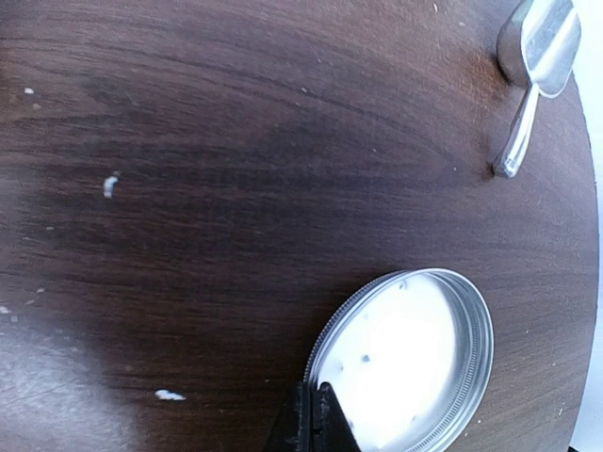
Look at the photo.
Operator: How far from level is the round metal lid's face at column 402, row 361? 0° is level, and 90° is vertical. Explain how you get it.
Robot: Normal (right, down, forward): x=0.37, y=-0.03, z=-0.93
Up: x=0.37, y=-0.08, z=-0.93
Result: 3 deg
